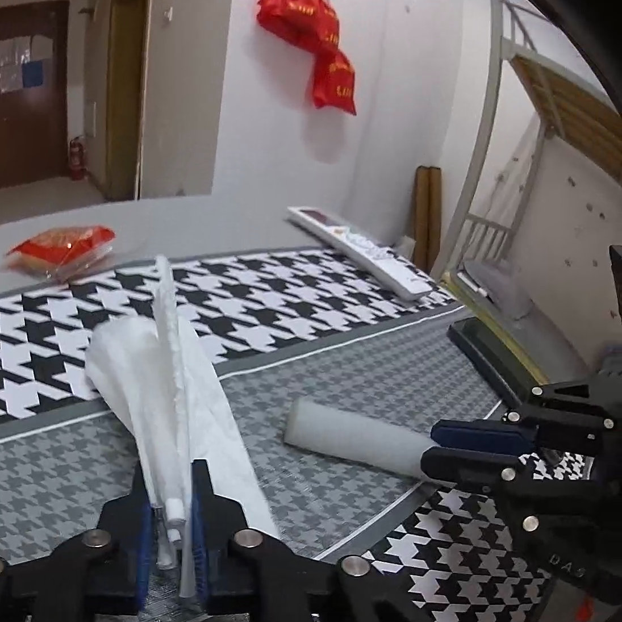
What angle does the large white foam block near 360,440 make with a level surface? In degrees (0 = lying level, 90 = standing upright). 3 degrees
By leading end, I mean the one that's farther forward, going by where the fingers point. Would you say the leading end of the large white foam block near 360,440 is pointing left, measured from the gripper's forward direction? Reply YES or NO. YES
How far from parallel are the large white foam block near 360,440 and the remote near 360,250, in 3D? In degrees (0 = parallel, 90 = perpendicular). 40 degrees
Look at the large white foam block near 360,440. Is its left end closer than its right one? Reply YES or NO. YES
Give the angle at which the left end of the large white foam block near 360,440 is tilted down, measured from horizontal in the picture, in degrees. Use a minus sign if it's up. -16
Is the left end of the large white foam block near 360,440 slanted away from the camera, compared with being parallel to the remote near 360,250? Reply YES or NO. NO
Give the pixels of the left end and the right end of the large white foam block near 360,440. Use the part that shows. 287,419 and 431,461
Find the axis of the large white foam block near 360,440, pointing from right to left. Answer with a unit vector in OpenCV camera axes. [-0.96, -0.26, -0.08]
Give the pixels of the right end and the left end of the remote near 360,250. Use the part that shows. 427,299 and 288,207
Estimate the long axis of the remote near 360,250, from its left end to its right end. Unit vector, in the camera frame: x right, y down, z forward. [0.68, 0.56, -0.47]
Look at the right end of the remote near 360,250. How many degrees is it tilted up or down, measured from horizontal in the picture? 33 degrees down
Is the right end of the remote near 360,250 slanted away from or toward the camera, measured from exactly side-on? Toward
